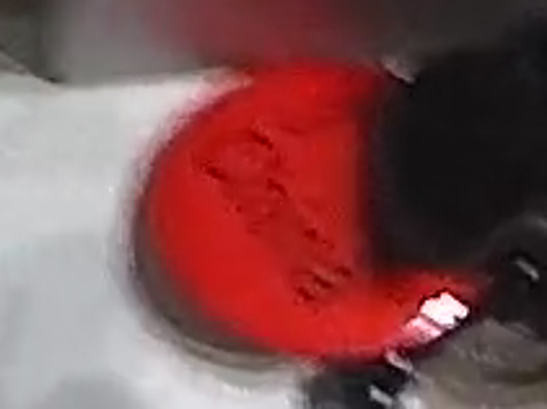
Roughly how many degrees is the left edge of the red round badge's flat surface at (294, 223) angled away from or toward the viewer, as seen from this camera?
Toward by 4°
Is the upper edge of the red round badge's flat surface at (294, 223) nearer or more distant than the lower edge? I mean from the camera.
More distant
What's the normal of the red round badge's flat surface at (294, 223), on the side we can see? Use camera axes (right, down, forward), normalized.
[0.05, -0.43, -0.90]
